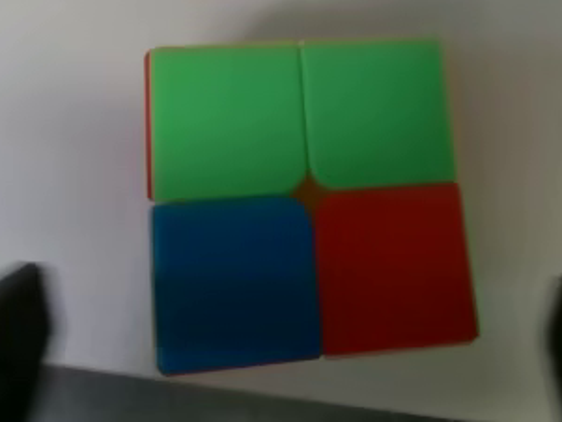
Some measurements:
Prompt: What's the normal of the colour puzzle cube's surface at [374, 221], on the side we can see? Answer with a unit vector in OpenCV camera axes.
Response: [0.10, -0.07, -0.99]

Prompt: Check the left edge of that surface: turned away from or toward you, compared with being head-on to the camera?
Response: Toward.

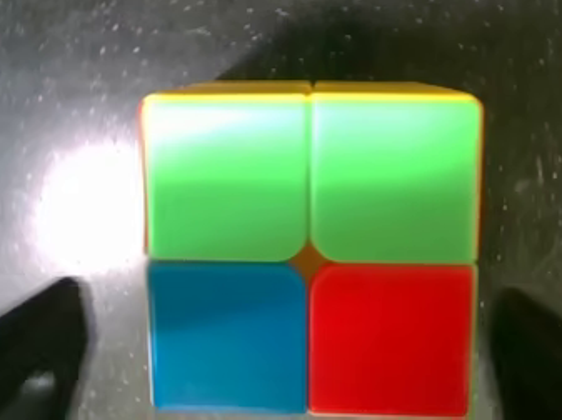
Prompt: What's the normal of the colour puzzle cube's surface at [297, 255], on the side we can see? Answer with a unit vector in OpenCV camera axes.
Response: [-0.07, 0.25, -0.97]

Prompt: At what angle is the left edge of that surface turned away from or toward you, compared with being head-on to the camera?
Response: 2 degrees away.

